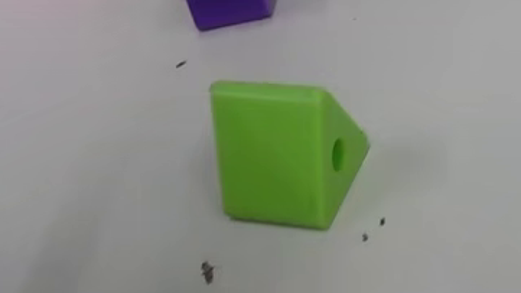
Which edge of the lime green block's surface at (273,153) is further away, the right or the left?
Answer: The left edge
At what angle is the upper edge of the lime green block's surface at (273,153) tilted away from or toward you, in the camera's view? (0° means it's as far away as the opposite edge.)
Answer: 9° toward me
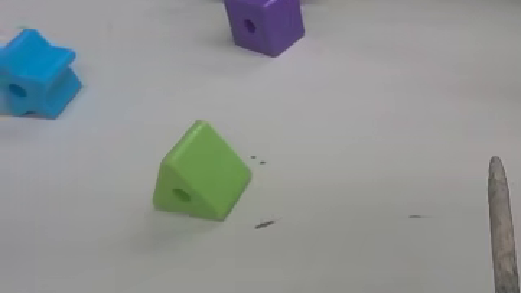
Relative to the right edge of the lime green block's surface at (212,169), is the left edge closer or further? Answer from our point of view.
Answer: Closer
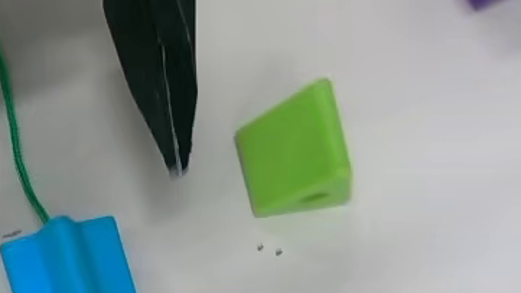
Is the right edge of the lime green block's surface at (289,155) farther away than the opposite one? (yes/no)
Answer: No
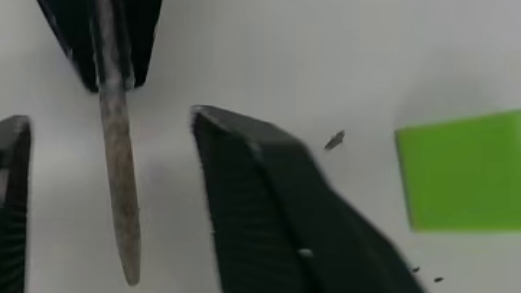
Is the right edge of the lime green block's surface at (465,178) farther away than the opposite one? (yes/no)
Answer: No
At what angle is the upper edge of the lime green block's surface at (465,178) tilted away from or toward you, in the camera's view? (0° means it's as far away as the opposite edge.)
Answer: 3° toward me
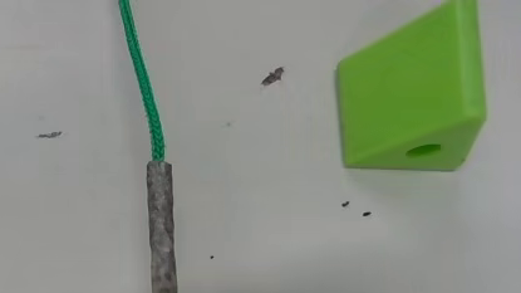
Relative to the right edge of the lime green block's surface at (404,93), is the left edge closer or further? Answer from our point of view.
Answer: Further
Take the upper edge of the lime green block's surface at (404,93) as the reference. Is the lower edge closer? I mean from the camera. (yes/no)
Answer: Yes
